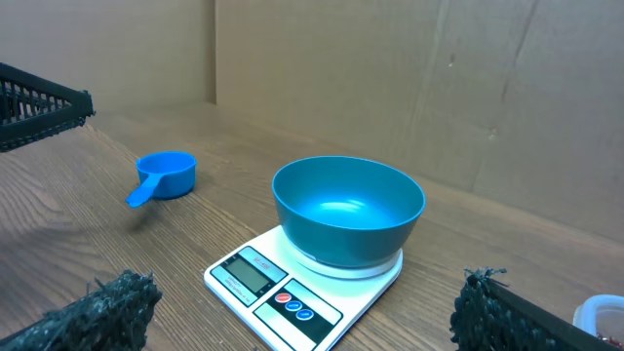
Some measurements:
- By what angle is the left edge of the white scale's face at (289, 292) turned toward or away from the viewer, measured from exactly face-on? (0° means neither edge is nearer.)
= 3 degrees away
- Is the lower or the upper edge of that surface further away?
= upper
